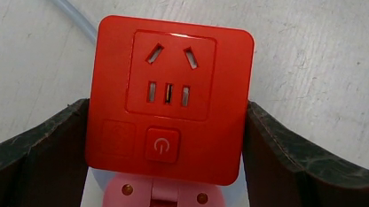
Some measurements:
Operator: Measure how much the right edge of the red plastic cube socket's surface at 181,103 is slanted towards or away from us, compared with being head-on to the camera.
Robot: 1 degree towards us.
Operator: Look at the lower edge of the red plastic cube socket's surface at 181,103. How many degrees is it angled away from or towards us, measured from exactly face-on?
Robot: 4 degrees away from us.
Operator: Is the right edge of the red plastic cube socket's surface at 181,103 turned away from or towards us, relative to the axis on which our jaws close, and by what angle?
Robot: 1 degree towards us.
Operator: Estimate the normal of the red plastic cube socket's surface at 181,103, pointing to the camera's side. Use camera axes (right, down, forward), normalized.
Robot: [-0.02, 0.07, -1.00]
